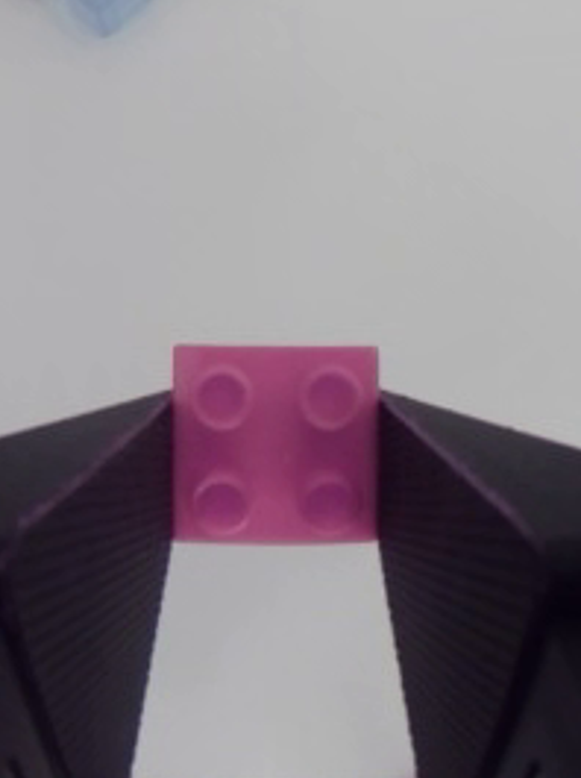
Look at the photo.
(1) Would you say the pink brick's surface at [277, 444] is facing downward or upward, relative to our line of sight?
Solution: Downward.
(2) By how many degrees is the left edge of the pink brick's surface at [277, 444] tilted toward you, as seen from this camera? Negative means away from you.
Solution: 0
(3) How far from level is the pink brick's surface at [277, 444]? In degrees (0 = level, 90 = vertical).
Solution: 14°.
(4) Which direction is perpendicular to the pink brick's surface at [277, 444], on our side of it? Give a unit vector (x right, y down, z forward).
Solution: (0.02, 0.08, -1.00)
